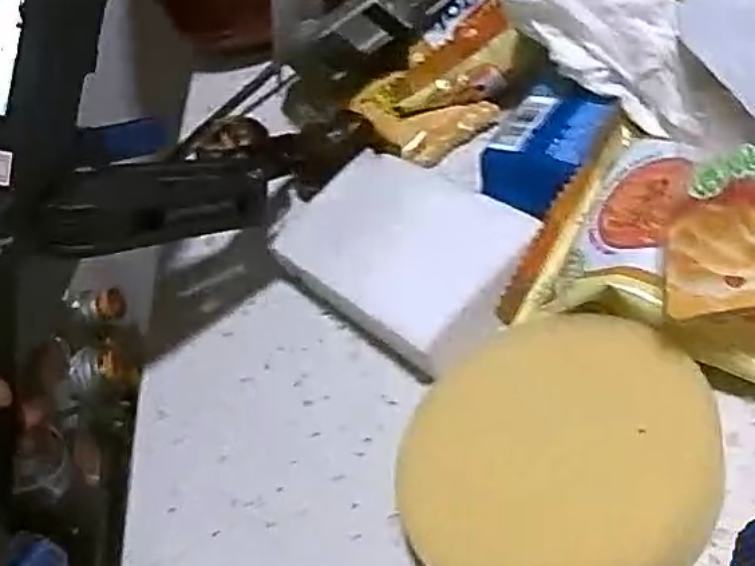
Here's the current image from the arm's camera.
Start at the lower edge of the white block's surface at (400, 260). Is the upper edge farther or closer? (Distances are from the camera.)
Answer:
farther
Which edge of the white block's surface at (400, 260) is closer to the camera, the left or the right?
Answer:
right
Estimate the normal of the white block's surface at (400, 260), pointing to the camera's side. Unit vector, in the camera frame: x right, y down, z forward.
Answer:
x=-0.48, y=-0.57, z=-0.67
